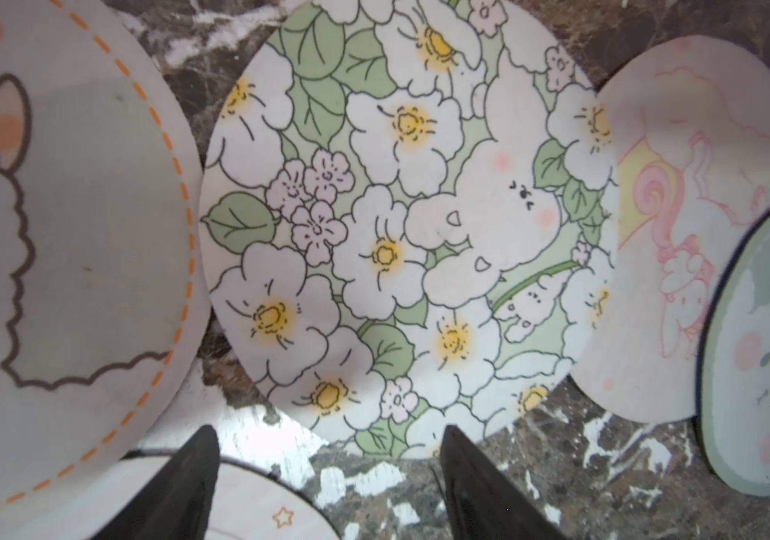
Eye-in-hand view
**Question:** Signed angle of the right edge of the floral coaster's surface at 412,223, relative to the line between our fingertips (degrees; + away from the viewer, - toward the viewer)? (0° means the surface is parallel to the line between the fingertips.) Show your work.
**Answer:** Normal (right, down, forward): [0.37, 0.12, -0.92]
Line between the fingertips: [0.98, 0.00, 0.17]
Result: 12

